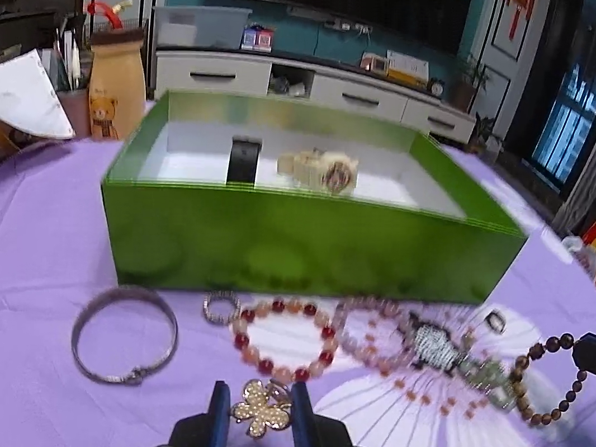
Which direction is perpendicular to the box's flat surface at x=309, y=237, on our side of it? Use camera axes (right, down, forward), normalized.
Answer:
x=0.15, y=0.58, z=-0.80
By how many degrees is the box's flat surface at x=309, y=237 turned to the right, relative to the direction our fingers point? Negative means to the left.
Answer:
4
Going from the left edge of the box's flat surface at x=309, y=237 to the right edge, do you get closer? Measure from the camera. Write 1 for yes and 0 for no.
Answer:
0
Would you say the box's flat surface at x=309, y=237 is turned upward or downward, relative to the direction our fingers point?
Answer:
Down.
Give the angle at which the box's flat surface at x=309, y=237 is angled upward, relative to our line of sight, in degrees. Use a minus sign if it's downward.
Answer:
-39
